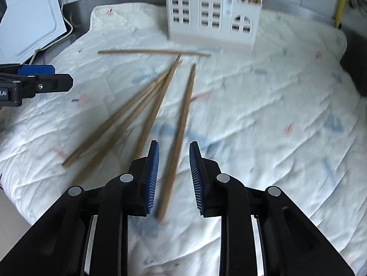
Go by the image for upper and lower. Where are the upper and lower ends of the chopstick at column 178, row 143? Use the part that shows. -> column 194, row 64 and column 160, row 221
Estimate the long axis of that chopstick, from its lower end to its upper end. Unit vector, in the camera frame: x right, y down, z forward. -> [0.16, -0.82, 0.55]
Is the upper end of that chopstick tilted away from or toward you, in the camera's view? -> Away from me.
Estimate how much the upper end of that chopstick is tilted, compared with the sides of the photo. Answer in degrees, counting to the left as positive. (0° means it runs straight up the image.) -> -12
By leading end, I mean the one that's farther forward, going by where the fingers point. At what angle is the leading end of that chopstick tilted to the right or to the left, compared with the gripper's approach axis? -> To the right by 13°.
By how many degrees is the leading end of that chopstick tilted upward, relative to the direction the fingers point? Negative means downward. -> 30
